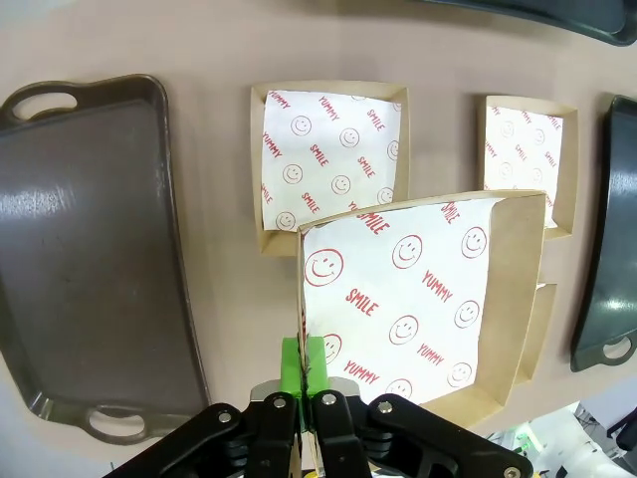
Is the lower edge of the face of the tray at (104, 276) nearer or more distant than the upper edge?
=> More distant
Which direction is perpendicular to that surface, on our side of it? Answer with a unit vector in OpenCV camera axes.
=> [0.13, 0.27, -0.95]
